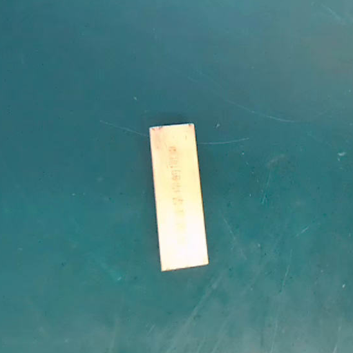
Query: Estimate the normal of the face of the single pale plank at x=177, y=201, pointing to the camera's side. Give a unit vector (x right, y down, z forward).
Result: [-0.05, -0.18, -0.98]
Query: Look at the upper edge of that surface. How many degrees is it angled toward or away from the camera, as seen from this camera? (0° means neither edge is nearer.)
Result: 7 degrees away from the camera.
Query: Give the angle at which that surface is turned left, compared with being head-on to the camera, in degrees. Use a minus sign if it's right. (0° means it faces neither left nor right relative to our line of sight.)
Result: 3
